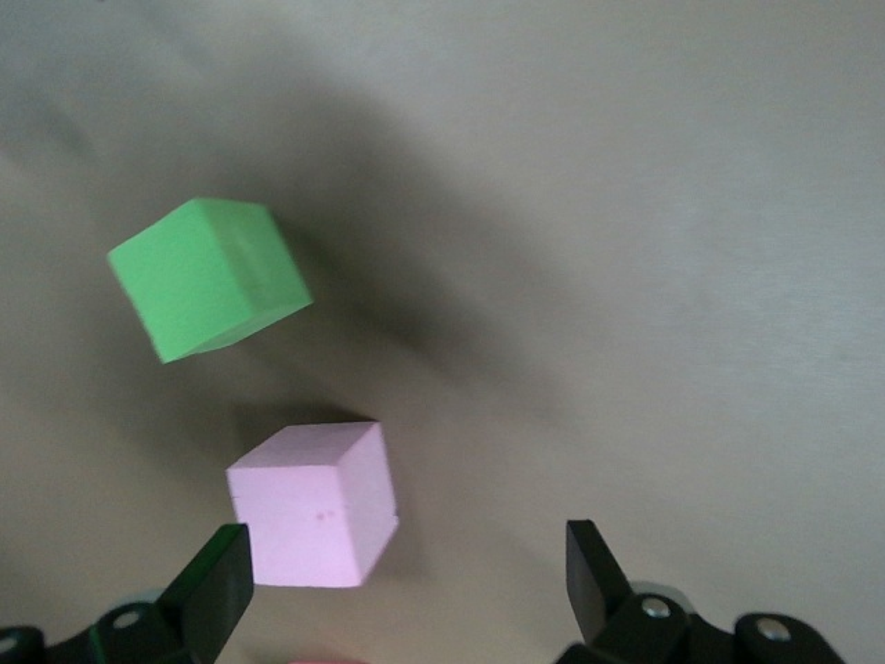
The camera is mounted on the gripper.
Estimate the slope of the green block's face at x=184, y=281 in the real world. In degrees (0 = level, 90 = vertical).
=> 3 degrees.
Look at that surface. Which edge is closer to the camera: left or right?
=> The right edge.
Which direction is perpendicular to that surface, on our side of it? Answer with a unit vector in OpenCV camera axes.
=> [-0.20, 0.15, -0.97]
